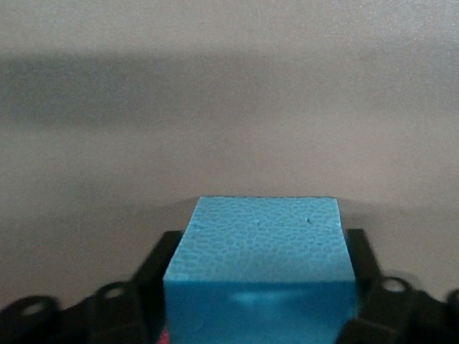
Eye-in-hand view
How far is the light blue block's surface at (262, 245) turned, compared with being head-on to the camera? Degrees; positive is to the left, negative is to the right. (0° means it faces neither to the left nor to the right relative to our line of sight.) 0
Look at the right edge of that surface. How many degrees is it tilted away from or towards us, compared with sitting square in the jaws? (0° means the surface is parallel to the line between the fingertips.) away by 2°
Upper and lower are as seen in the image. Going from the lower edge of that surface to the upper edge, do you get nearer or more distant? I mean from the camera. more distant
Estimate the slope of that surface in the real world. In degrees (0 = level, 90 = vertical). 88°
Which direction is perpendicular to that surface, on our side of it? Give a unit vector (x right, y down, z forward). [-0.02, -0.92, -0.39]
